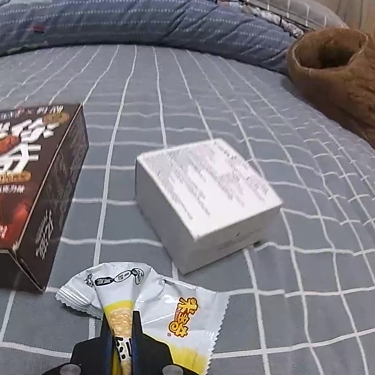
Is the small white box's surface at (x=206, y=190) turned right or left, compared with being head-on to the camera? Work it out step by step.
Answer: Normal (right, down, forward): x=0.16, y=-0.71, z=-0.69
Result: right
